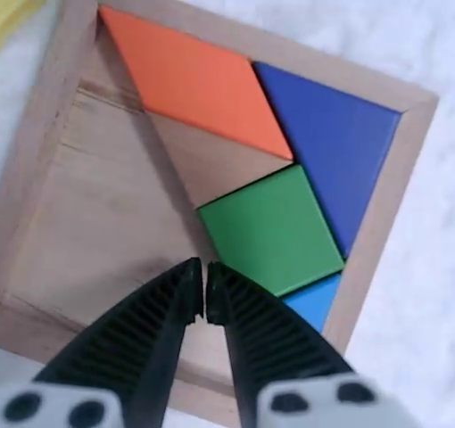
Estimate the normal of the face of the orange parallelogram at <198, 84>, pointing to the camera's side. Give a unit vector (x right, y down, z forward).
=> (0.02, 0.05, -1.00)
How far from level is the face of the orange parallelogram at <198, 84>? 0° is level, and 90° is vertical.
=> 3 degrees
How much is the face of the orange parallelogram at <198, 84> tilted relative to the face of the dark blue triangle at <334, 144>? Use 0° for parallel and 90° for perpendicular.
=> 2 degrees
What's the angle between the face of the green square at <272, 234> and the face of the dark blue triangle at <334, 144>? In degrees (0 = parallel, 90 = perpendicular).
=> 3 degrees
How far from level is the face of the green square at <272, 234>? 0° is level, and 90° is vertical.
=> 3 degrees
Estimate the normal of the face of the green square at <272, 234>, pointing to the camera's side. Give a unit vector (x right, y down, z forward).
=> (0.00, 0.06, -1.00)
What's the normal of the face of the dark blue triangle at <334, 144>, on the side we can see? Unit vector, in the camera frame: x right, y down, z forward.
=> (0.04, 0.05, -1.00)
